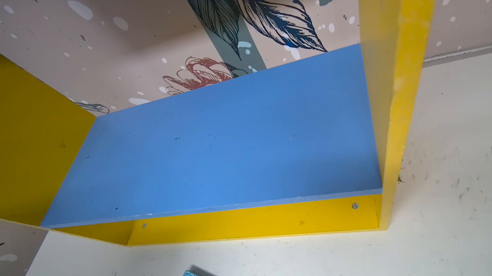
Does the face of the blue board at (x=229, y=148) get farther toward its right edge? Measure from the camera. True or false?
false
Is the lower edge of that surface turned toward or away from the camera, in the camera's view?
toward the camera
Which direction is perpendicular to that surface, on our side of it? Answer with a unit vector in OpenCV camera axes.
x=-0.48, y=-0.57, z=-0.66
